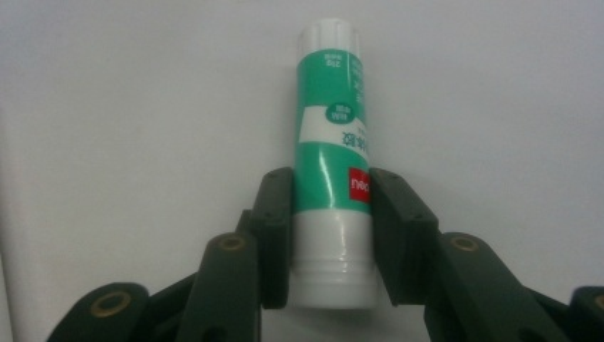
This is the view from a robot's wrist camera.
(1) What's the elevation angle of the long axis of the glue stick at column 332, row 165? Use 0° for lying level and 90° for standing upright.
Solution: 3°
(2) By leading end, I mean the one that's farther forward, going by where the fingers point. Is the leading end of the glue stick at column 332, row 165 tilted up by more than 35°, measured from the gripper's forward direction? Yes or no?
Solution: Yes
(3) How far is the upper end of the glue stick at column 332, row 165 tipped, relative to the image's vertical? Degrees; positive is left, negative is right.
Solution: 0
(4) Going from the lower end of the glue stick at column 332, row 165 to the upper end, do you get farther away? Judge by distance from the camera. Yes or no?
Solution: Yes
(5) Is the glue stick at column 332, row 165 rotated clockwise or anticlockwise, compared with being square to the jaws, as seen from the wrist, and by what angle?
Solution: 1° clockwise
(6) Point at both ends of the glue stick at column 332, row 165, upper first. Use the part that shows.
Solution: column 331, row 18 and column 333, row 308
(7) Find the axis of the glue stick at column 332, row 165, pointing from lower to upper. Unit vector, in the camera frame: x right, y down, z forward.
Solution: [0.02, -0.96, 0.28]
